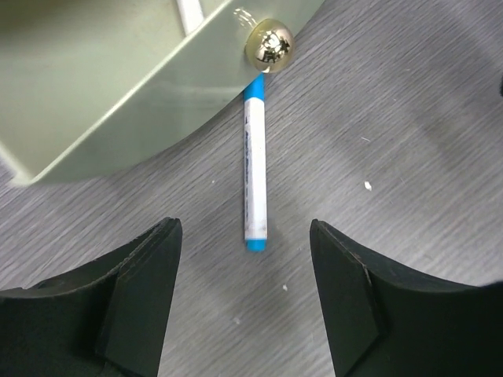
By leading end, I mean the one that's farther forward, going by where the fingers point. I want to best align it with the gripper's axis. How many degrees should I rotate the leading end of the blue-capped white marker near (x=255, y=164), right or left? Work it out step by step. Ends: upper (x=254, y=73); lower (x=255, y=251)
Axis, lower to upper (right, down, forward): (0.00, -1.00, 0.09)
Fingers: (-0.01, -0.77, 0.64)
Result: 0 degrees
